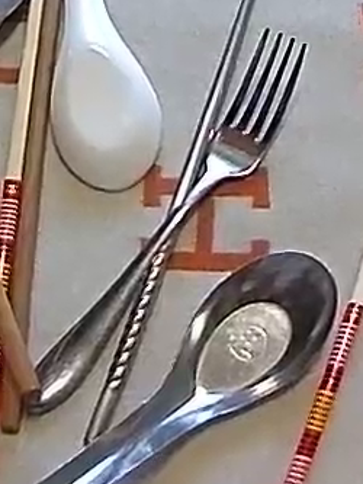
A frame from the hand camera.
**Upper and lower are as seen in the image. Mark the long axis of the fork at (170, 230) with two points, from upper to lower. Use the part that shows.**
(306, 43) and (27, 410)

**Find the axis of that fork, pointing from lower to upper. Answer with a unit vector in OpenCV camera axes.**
x=0.58, y=-0.79, z=0.21

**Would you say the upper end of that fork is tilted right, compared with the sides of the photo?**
Yes.

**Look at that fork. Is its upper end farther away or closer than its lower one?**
Farther away.

